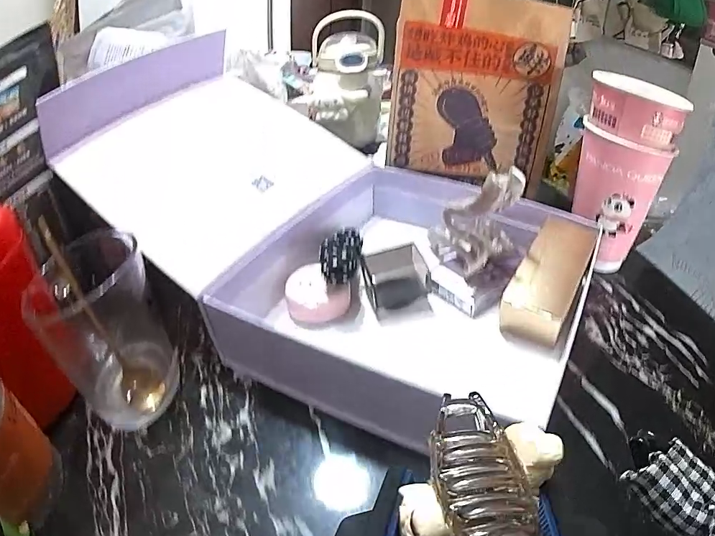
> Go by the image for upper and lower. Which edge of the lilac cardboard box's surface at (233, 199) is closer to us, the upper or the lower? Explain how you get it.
Normal (right, down, forward): (0.29, -0.62, -0.73)
Result: The lower edge
